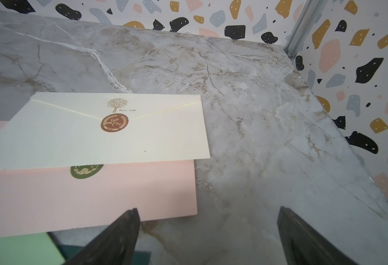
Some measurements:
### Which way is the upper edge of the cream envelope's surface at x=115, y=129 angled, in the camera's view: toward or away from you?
away

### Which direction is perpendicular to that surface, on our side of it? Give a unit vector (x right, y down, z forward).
[0.06, -0.60, -0.80]

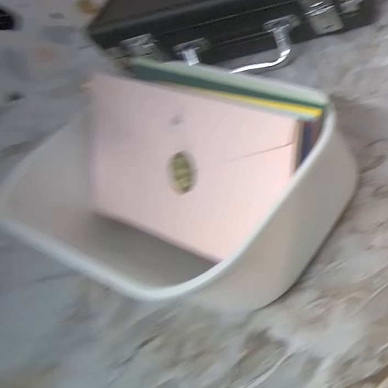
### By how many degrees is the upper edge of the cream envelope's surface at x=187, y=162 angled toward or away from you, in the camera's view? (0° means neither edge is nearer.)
0 degrees

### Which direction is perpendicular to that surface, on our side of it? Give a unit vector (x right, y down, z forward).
[-0.80, 0.06, -0.59]

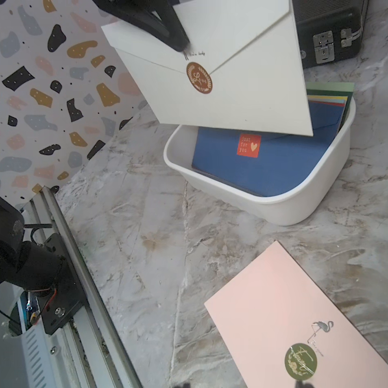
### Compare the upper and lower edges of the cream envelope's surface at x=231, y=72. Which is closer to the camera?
upper

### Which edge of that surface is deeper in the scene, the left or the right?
left

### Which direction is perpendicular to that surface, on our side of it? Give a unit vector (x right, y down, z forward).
[-0.56, 0.74, -0.36]

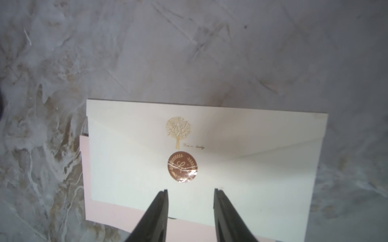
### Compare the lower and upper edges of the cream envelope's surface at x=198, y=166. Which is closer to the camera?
upper

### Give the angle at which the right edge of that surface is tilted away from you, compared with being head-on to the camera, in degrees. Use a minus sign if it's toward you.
-10

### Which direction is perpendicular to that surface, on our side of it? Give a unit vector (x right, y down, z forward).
[-0.19, 0.20, -0.96]

